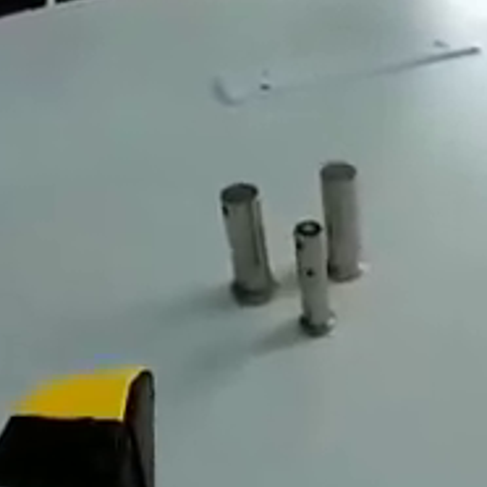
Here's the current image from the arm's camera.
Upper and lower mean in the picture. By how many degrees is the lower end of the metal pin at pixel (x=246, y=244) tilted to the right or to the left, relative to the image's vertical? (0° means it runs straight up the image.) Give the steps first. Ends: lower (x=256, y=304); upper (x=237, y=184)
Result: right by 9°
